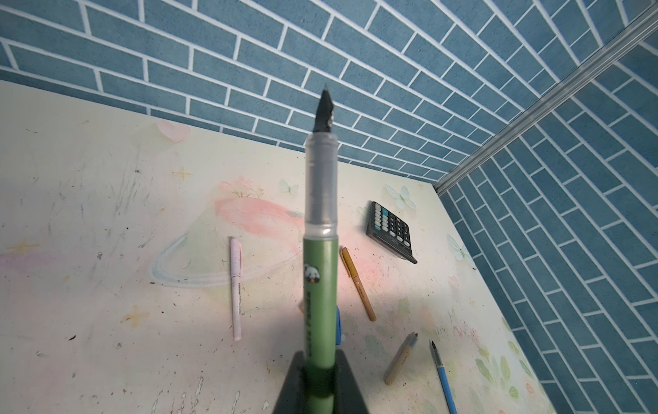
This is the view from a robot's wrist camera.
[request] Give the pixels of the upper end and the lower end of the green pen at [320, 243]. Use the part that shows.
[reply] [324, 89] and [316, 413]
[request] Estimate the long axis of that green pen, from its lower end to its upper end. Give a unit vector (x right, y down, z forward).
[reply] x=0.02, y=-1.00, z=0.01
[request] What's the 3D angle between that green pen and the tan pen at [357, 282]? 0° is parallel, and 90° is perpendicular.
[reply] 34°
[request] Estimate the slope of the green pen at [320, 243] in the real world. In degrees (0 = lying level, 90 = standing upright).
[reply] 35°
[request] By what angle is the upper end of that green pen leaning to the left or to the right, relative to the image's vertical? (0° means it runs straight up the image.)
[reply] right by 1°
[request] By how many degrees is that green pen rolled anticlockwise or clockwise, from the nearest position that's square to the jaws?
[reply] clockwise by 2°
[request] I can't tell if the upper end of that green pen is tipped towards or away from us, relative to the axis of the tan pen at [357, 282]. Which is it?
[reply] towards
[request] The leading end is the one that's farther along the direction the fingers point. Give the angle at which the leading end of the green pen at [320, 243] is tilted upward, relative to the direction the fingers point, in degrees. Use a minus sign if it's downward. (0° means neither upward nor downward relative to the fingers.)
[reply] 67
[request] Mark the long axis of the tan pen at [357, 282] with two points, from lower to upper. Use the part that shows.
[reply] [374, 320] and [341, 248]
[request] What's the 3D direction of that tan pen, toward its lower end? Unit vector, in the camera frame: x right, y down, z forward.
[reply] x=0.42, y=0.84, z=-0.35
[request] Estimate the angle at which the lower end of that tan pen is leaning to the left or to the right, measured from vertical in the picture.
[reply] right by 24°
